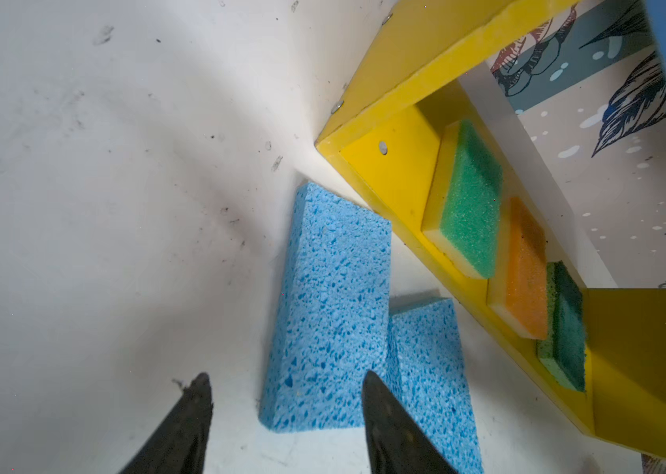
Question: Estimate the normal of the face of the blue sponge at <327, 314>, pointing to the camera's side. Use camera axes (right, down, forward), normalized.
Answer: x=0.64, y=-0.17, z=-0.75

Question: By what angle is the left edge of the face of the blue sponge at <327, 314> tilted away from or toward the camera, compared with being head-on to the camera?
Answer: Toward the camera by 39°.

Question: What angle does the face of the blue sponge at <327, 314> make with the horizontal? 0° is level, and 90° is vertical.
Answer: 2°.

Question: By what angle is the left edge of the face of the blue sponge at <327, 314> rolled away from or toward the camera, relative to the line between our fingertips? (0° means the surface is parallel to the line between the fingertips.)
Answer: Toward the camera by 29°.

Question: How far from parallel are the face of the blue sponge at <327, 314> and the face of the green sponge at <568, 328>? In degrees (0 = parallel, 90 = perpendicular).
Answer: 1°.

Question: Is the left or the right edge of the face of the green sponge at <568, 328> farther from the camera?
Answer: The right edge.

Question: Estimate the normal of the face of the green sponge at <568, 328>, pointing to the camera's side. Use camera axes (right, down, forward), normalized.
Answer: x=0.62, y=-0.16, z=-0.77

